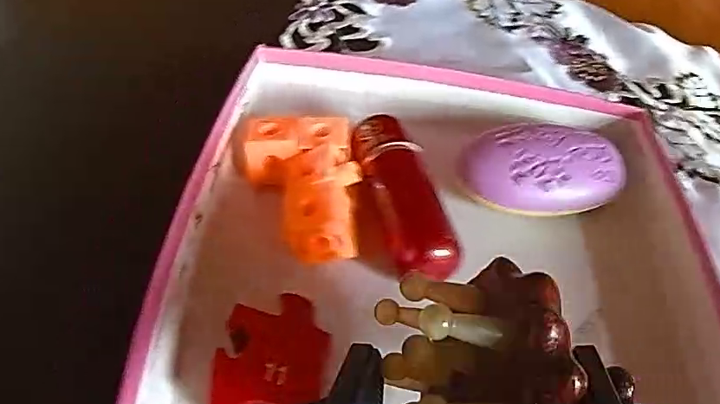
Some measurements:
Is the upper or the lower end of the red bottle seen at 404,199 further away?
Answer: upper
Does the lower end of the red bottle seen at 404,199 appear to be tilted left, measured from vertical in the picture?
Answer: nope
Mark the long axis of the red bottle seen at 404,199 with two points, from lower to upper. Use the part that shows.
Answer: 436,283 and 374,114
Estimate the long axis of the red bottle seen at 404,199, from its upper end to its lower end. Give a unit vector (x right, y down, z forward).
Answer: x=0.25, y=0.79, z=-0.56
